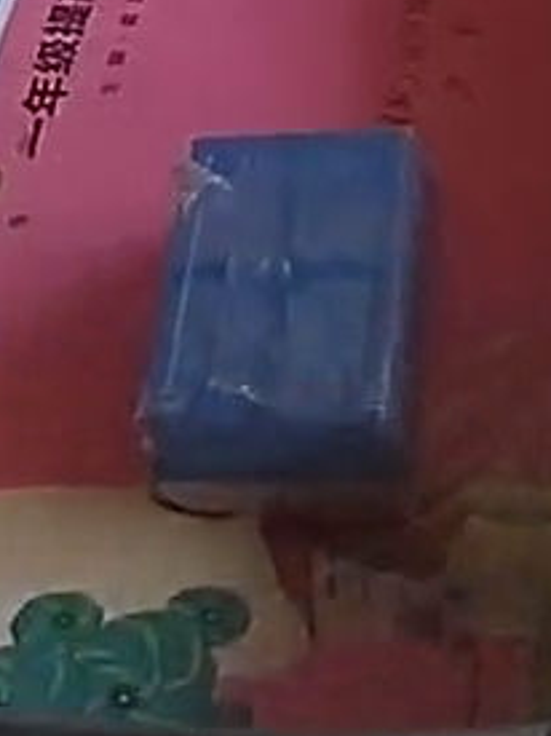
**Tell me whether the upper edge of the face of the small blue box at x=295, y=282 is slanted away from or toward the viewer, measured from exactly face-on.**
Away

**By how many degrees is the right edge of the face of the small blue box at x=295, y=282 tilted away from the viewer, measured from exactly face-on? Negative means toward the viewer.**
-13

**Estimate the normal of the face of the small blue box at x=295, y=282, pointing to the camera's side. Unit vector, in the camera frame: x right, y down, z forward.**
x=-0.21, y=-0.49, z=-0.85

